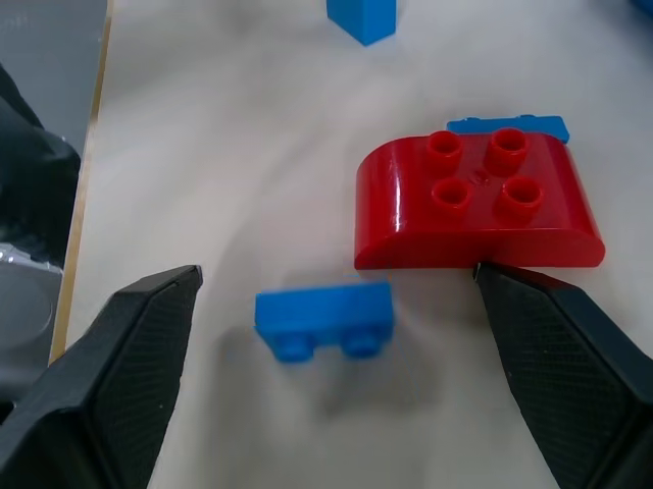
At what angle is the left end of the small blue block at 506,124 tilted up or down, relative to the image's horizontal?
2 degrees down

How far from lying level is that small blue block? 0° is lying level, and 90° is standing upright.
4 degrees

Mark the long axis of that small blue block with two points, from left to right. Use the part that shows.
447,126 and 571,122

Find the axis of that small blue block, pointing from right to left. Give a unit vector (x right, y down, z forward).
x=-1.00, y=0.02, z=0.04

